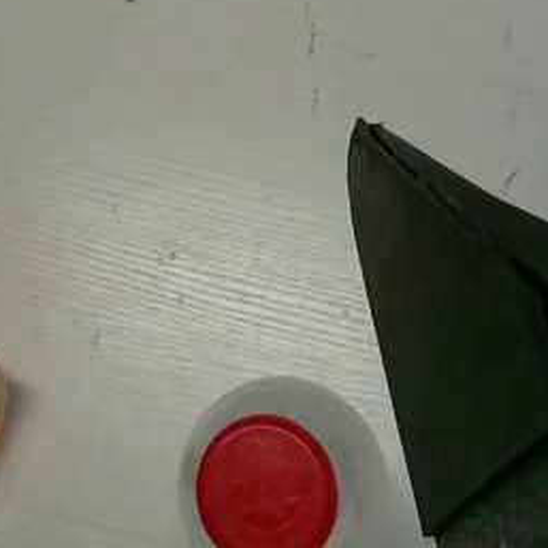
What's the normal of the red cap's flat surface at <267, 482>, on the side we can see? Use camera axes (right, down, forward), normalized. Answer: x=-0.02, y=-0.21, z=-0.98
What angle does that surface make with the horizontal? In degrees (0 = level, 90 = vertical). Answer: 2 degrees.
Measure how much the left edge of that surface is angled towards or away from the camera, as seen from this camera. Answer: 2 degrees away.
